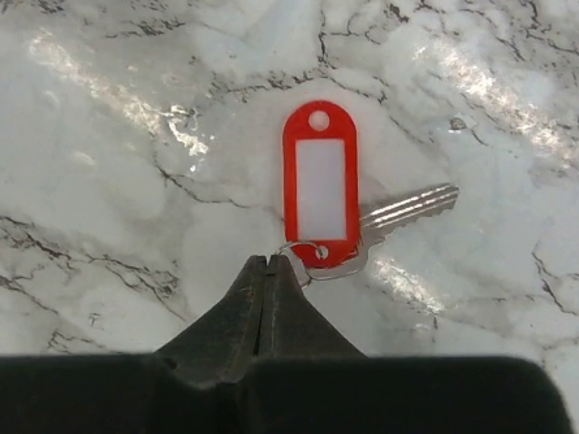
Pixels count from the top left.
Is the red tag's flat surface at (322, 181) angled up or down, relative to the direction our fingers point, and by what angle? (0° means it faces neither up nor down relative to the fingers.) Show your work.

Normal (right, down, forward): (-0.07, 0.15, -0.99)
Fingers: (-0.01, -0.79, 0.62)
Result: up by 43°

